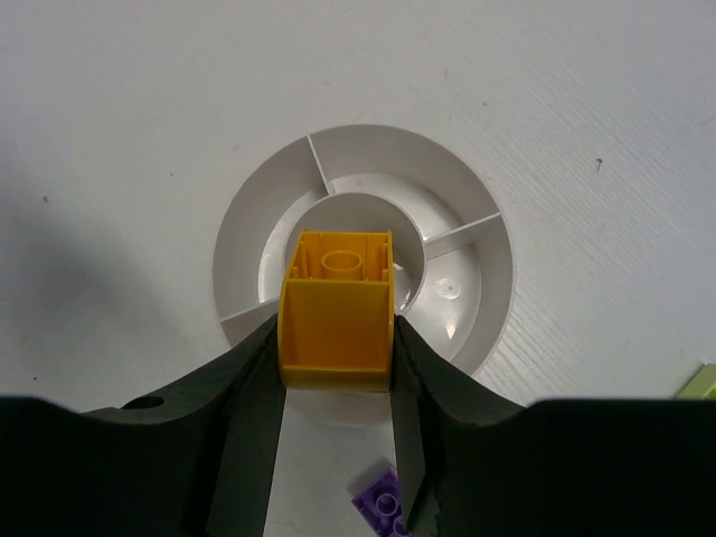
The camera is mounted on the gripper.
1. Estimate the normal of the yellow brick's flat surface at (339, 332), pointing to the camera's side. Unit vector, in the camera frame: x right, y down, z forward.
(-0.14, 0.09, -0.99)
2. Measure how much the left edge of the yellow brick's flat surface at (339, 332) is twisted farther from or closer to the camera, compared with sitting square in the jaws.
8° farther from the camera
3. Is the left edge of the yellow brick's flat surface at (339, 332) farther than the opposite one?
yes
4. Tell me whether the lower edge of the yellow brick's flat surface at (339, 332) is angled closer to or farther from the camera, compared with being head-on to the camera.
farther from the camera
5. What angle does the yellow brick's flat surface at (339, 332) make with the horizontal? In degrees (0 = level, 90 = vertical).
13°
